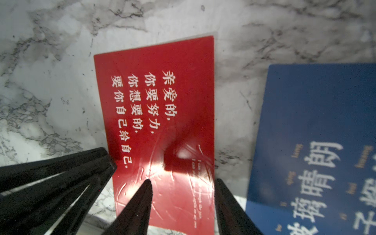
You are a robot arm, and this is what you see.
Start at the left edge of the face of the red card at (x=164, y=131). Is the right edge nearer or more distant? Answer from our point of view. Nearer
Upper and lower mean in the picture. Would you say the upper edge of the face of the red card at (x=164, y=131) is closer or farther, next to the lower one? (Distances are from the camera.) Closer
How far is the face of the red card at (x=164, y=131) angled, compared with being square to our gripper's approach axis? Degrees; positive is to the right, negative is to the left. -17
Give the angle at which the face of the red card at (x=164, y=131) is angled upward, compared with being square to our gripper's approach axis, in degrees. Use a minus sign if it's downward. 14
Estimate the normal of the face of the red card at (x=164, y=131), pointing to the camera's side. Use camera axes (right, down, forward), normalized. x=-0.25, y=0.23, z=-0.94
